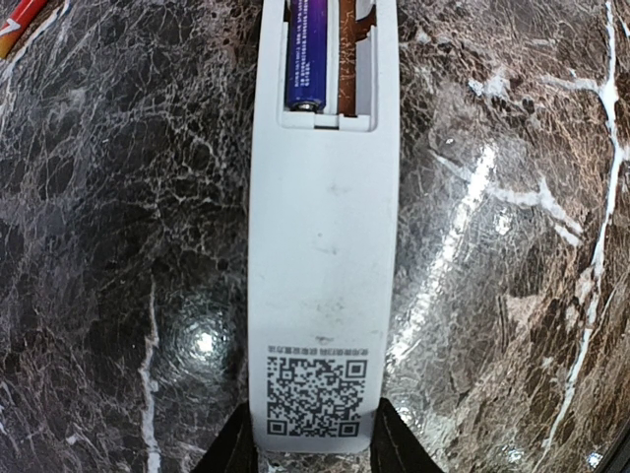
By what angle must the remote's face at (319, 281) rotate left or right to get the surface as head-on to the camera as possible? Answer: turn it left by 2°
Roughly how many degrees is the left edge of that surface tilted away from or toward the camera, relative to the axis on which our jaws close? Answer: toward by 1°
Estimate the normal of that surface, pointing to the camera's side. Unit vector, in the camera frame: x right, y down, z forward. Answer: x=0.02, y=0.07, z=-1.00
